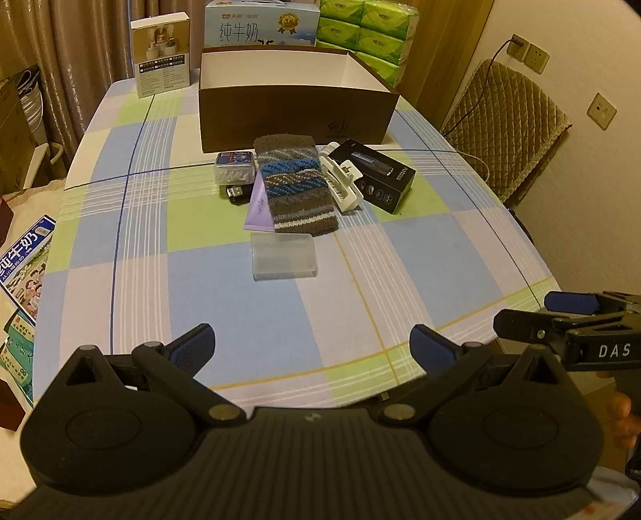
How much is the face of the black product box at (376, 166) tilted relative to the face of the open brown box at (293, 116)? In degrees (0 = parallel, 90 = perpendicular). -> 87°
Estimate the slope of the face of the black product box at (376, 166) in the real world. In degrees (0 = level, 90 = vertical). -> 2°
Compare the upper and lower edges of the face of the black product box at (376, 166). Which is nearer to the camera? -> the lower edge
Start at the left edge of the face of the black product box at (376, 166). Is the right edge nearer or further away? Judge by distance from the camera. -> further away
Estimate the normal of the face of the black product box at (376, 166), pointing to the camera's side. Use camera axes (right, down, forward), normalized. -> x=0.17, y=-0.58, z=-0.79
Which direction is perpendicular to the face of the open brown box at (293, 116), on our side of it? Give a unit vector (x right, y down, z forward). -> x=0.29, y=0.82, z=-0.49
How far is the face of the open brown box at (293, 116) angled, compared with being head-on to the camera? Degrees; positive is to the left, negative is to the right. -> -16
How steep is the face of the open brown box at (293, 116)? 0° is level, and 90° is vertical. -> 89°
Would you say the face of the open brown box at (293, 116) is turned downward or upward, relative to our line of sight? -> downward
